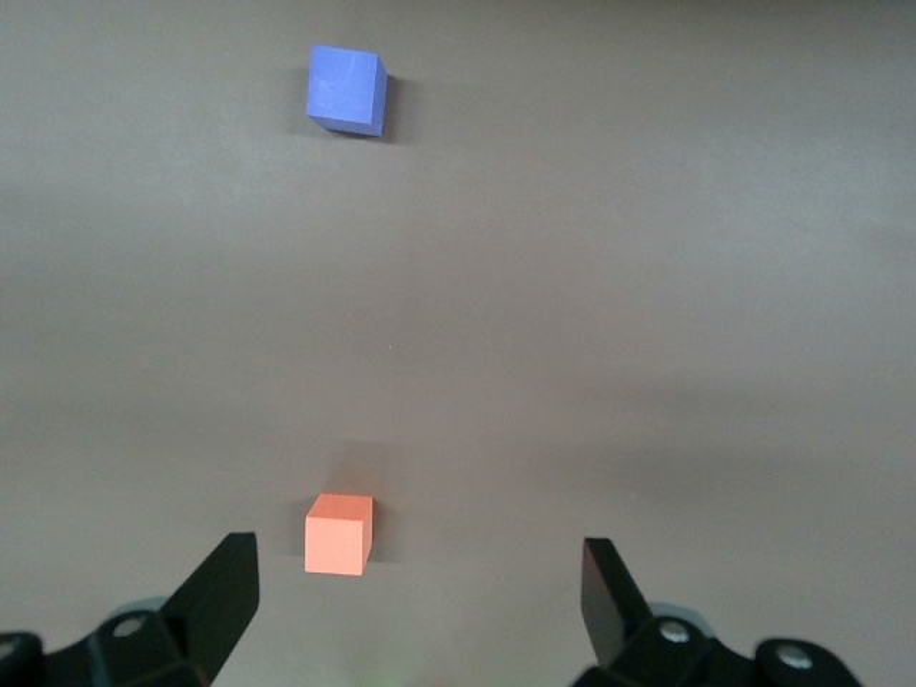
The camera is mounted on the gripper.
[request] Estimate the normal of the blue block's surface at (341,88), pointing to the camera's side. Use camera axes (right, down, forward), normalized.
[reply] x=0.00, y=0.22, z=-0.97
